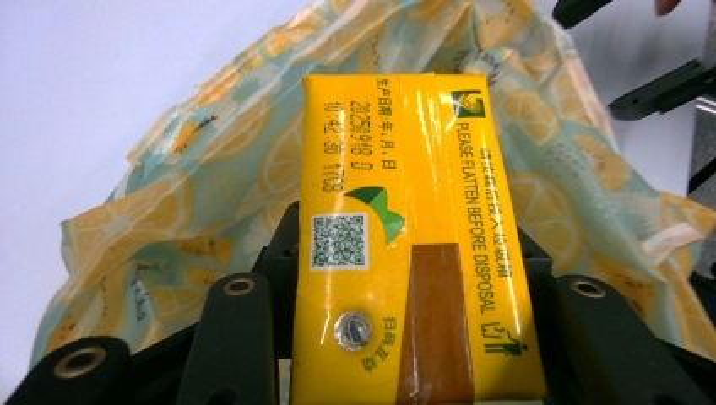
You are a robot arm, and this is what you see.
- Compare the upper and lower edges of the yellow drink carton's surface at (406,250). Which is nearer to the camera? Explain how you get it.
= Normal (right, down, forward): x=0.03, y=-0.37, z=-0.93
Result: Lower.
